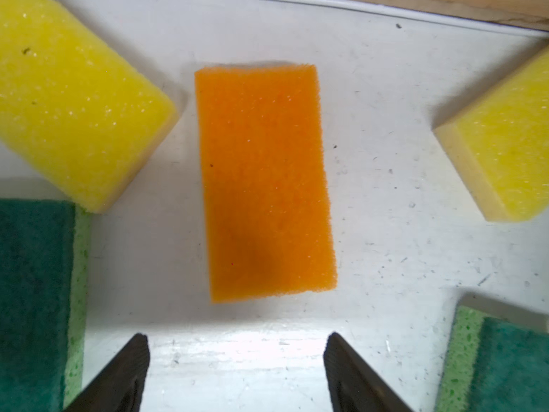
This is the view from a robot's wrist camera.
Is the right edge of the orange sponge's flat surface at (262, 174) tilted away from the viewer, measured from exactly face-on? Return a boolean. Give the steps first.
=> Normal (right, down, forward): (0.24, -0.03, -0.97)
Result: true
